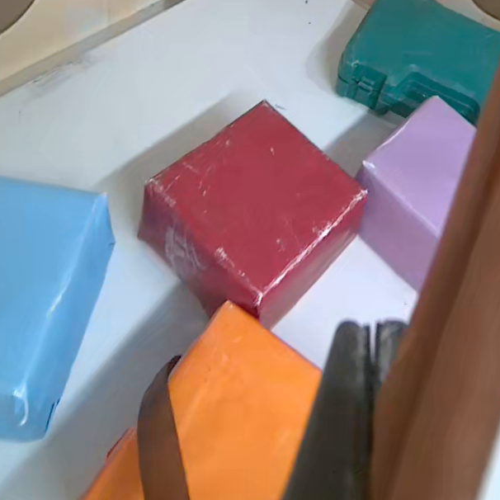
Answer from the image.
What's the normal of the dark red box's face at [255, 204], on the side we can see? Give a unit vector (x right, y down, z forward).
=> [0.10, -0.48, -0.87]
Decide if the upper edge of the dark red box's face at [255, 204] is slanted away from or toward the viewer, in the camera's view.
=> Away from the viewer.
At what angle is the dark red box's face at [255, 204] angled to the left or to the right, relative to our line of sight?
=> 7 degrees to the right.
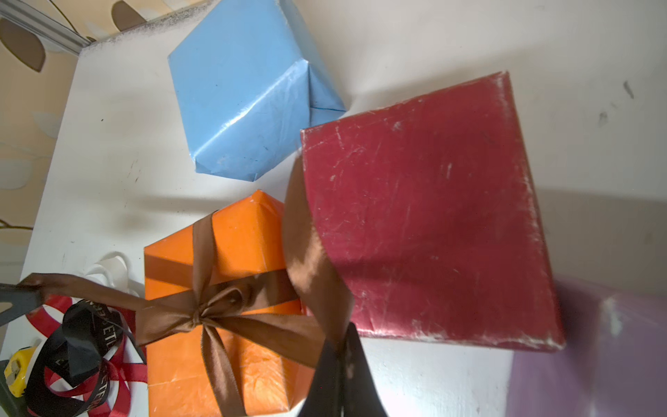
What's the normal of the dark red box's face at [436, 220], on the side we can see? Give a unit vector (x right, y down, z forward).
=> [-0.39, -0.15, -0.91]
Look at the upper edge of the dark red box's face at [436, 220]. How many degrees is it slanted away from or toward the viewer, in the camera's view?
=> 6 degrees away from the viewer.
